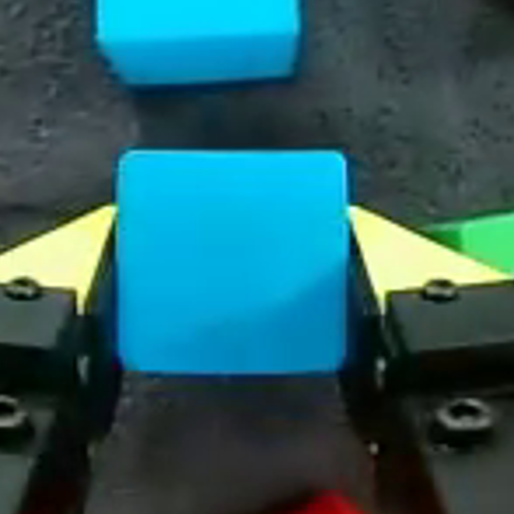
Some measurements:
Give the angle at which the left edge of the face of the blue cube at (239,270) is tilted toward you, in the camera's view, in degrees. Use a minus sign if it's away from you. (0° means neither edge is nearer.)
1
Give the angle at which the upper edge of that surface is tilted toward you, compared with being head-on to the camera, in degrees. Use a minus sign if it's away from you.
2
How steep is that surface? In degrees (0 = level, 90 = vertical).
3 deg
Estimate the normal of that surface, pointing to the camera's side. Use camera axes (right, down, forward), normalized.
x=0.04, y=0.01, z=-1.00
